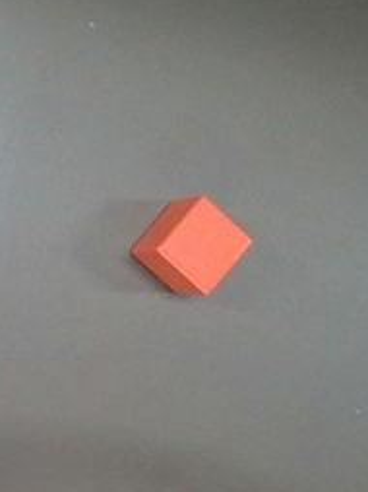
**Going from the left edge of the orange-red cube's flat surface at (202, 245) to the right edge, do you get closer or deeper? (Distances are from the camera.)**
deeper

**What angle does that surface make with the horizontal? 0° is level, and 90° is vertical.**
2°

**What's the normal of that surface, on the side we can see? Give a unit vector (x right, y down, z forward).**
x=0.41, y=0.01, z=-0.91

